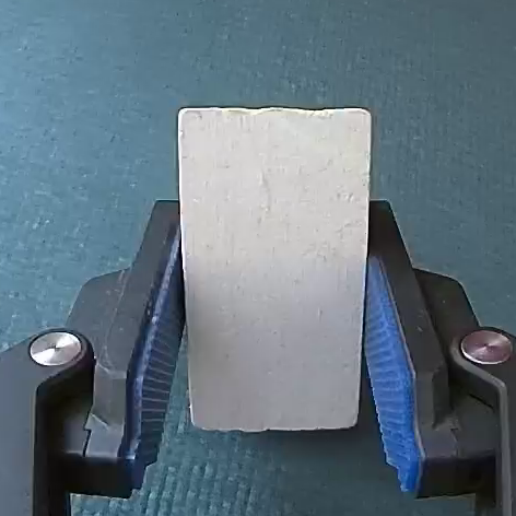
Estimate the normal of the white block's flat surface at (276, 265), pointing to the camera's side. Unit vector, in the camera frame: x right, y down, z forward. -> (0.01, 0.38, -0.92)
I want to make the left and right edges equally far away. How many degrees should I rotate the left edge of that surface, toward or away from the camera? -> turn it 2 deg away from the camera
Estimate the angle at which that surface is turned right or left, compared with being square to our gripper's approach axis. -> 2 deg right
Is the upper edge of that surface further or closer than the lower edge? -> closer
